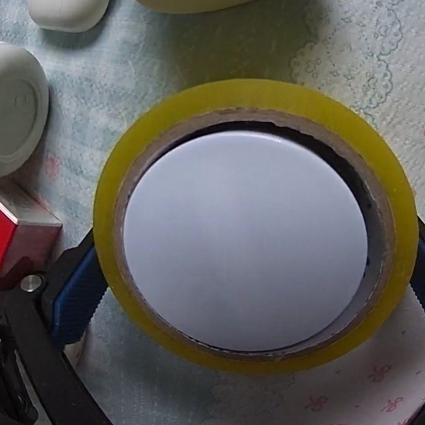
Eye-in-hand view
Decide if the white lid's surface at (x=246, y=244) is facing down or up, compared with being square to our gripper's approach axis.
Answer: up
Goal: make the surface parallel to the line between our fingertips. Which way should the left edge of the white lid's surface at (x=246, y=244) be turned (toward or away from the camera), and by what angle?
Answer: turn it 3° toward the camera
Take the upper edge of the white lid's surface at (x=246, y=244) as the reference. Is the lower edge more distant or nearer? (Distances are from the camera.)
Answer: more distant
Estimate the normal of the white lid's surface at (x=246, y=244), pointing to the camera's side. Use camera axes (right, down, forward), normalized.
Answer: x=-0.19, y=0.26, z=-0.95
